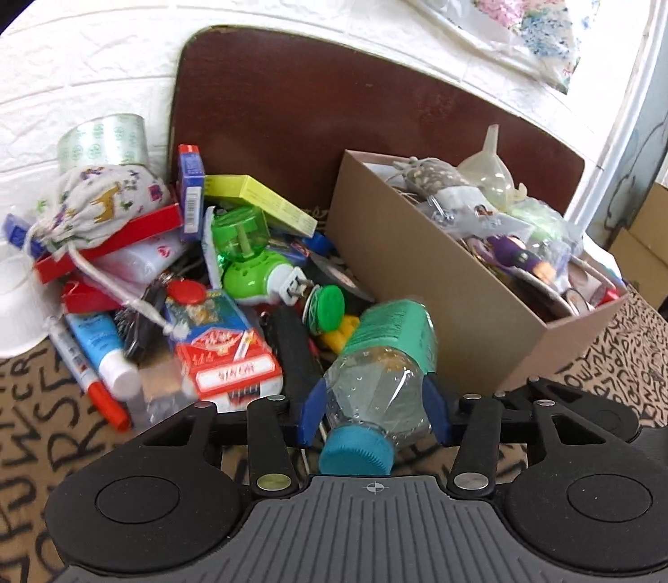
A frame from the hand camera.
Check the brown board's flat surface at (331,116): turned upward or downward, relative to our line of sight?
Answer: Downward.
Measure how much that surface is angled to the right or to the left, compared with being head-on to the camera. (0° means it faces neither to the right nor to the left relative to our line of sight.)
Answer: To the right by 24°.
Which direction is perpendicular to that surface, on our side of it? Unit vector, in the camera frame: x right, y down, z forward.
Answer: x=0.42, y=0.60, z=-0.68
